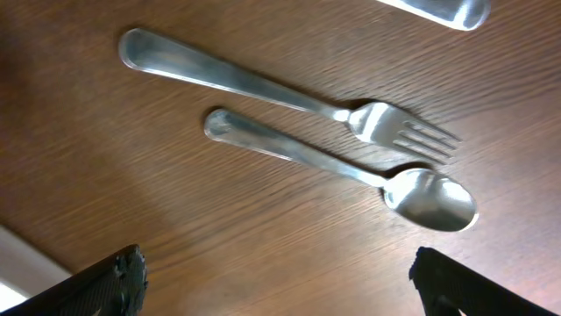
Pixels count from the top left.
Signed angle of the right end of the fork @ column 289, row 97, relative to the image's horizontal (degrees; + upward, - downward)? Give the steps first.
Ends: right column 455, row 150; left column 119, row 44
Result: -17

